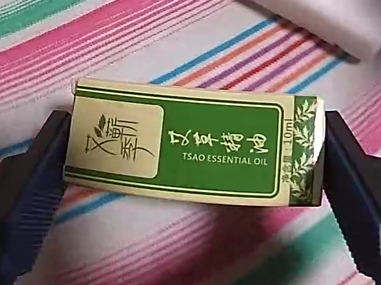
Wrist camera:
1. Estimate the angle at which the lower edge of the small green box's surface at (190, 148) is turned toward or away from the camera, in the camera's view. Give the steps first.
Normal (right, down, forward): [-0.06, -0.09, -0.99]
Result: 5° toward
